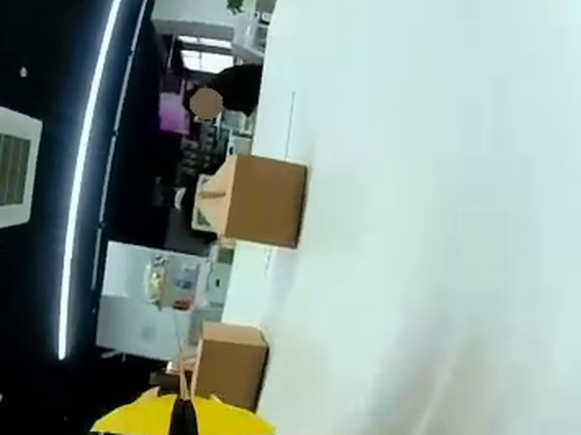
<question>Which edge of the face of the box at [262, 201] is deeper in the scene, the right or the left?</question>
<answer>Right</answer>
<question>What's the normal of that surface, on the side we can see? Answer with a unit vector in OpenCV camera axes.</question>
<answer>[0.27, -0.01, -0.96]</answer>
